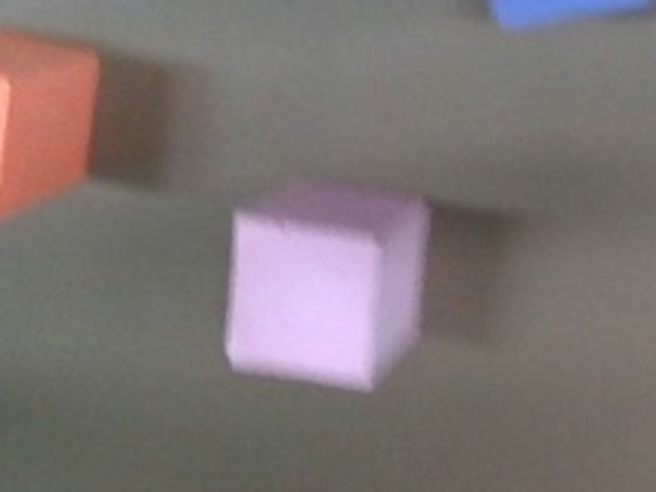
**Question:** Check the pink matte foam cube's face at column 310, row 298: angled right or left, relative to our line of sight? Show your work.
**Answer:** Normal (right, down, forward): [-0.39, 0.18, -0.90]
Result: Left.

